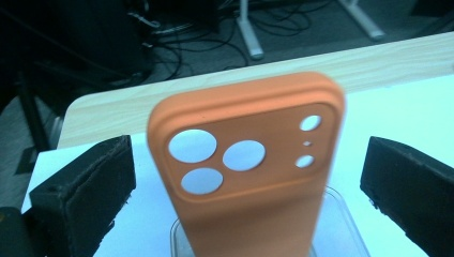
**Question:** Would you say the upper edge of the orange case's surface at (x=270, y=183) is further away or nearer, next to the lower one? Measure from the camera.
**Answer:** Nearer.

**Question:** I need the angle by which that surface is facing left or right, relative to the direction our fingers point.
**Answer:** 10 deg right.

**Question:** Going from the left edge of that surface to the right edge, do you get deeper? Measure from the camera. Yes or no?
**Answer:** Yes.

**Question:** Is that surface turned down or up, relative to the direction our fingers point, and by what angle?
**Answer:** 17 deg down.

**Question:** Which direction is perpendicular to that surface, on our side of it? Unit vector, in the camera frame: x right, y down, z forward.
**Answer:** [0.17, 0.56, -0.81]

